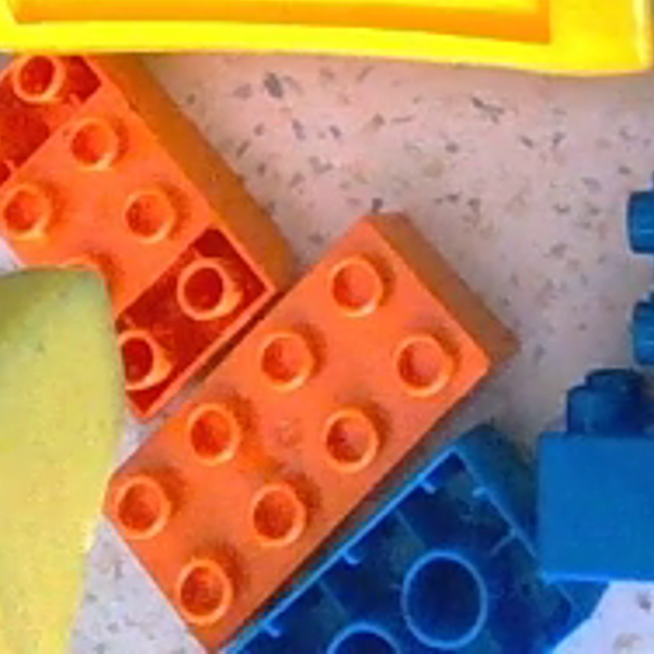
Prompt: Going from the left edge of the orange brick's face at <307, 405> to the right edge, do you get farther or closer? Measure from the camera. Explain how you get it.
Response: Normal (right, down, forward): x=-0.36, y=0.07, z=-0.93
Result: Closer

